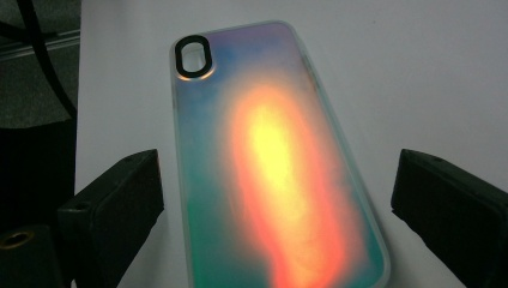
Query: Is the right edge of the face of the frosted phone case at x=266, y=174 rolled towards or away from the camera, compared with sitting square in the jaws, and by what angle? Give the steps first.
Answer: Normal (right, down, forward): [-0.04, -0.45, -0.89]
Line between the fingertips: [1.00, 0.01, 0.01]
Result: towards by 3 degrees
